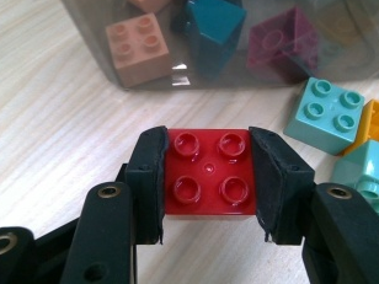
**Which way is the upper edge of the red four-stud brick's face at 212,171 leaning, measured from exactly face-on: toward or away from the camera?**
away

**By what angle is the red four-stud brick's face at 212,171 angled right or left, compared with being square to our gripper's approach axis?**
right by 2°

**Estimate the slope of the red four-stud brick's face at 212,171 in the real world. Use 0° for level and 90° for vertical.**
2°

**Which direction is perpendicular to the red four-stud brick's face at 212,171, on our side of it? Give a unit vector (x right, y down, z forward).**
x=0.04, y=-0.44, z=-0.90

